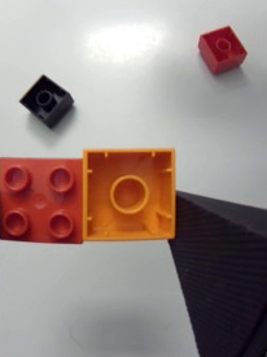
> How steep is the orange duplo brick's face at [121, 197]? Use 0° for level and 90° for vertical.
19°
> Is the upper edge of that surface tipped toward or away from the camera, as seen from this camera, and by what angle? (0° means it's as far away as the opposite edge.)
toward by 8°
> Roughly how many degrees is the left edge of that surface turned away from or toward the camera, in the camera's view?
toward by 9°
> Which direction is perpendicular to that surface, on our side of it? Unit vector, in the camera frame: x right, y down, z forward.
[0.20, 0.08, -0.98]
